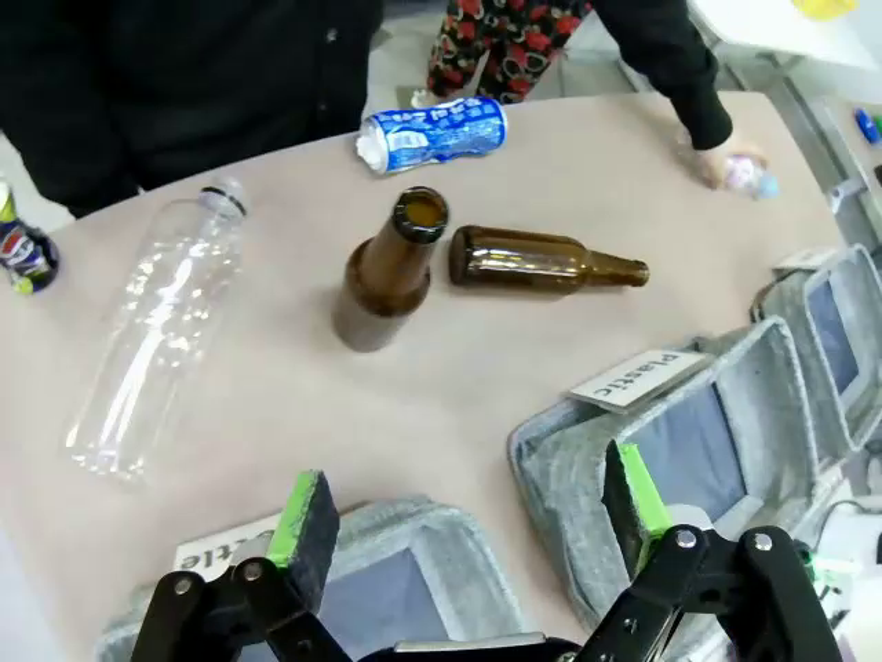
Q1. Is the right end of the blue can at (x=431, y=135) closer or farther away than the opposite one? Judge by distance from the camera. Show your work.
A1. Ends: right (x=507, y=123); left (x=357, y=149)
Axis, left to right (right, down, forward): (0.88, -0.32, 0.35)
Result: farther away

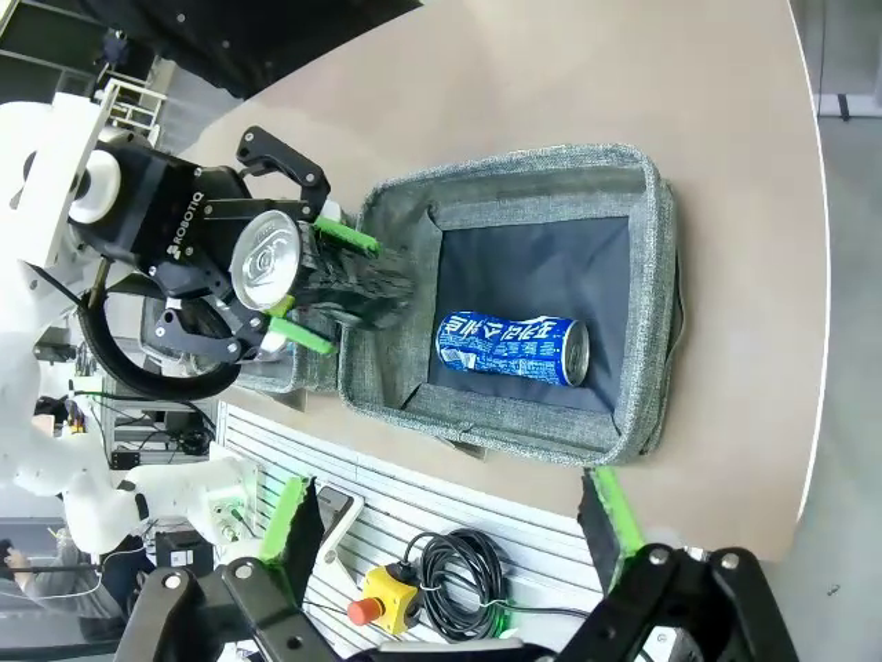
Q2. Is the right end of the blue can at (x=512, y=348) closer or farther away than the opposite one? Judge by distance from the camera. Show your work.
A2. Ends: right (x=588, y=357); left (x=435, y=338)
Axis, left to right (right, down, forward): (0.77, 0.08, -0.64)
Result: closer

